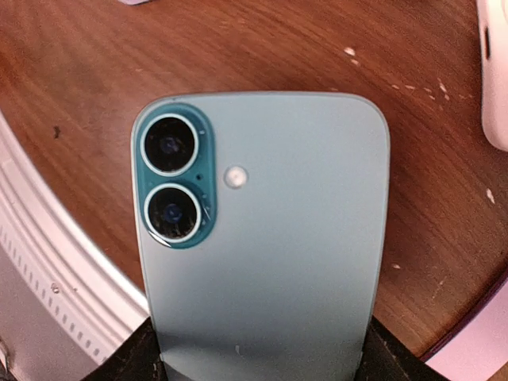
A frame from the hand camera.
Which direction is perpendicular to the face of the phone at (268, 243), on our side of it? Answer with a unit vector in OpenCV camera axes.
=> x=-0.03, y=0.14, z=-0.99
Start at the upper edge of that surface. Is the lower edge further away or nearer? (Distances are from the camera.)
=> Further away
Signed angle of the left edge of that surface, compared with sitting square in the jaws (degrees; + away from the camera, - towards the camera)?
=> 1
